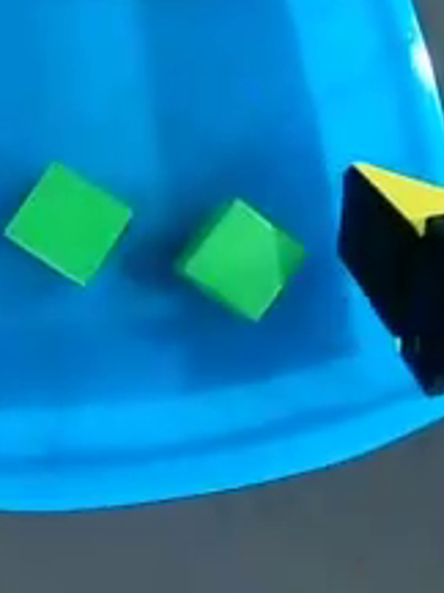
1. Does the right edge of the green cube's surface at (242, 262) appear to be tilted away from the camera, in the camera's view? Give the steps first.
Normal (right, down, forward): x=0.23, y=0.04, z=-0.97
Result: yes
